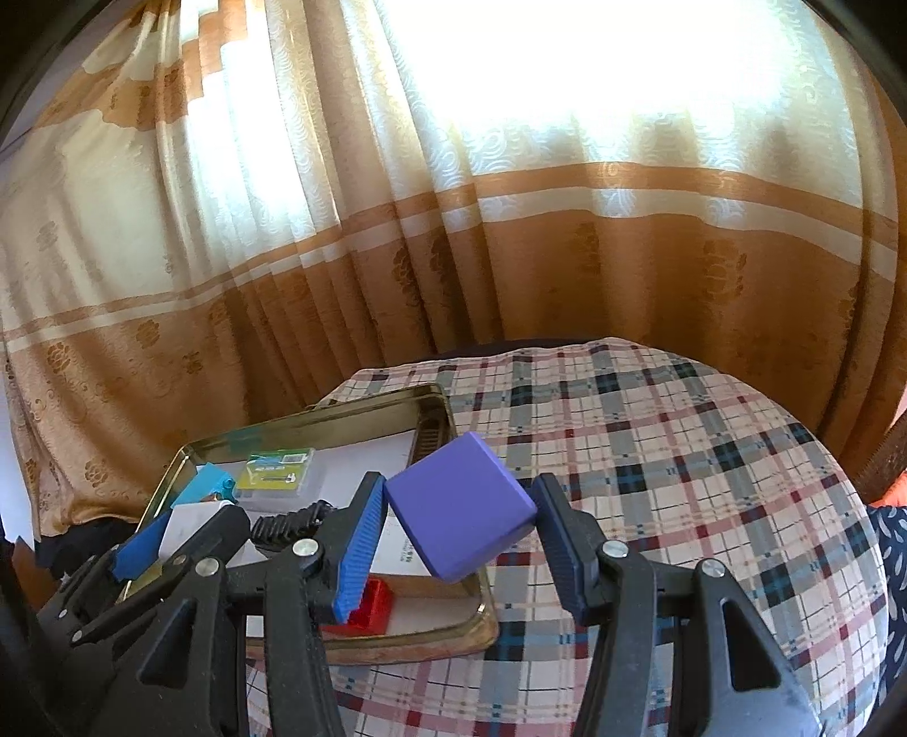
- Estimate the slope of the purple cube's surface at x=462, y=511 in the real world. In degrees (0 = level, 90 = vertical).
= 11°
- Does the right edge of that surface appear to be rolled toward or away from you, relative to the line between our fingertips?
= Toward me
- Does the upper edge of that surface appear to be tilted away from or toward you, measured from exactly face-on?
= Away from me
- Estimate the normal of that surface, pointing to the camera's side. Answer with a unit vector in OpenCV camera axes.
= [-0.27, -0.70, -0.66]
